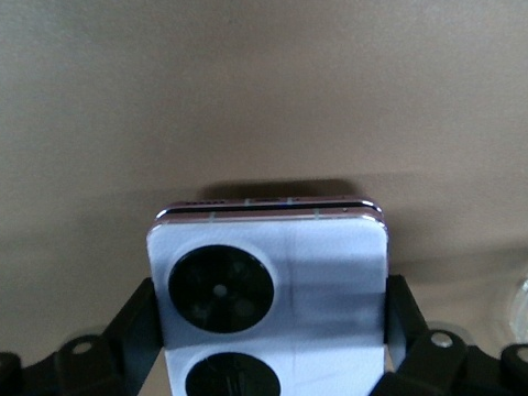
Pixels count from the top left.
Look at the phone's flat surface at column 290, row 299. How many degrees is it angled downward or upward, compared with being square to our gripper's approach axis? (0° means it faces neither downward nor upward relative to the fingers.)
7 degrees down
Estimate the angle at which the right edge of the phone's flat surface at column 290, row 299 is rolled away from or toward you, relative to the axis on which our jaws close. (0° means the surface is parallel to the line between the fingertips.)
1 degree away
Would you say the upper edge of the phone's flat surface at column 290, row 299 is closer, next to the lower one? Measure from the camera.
Yep
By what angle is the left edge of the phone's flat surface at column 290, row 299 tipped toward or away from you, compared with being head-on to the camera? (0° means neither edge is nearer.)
0 degrees
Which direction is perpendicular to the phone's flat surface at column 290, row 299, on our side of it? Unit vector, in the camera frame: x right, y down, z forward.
[-0.06, 0.38, -0.92]
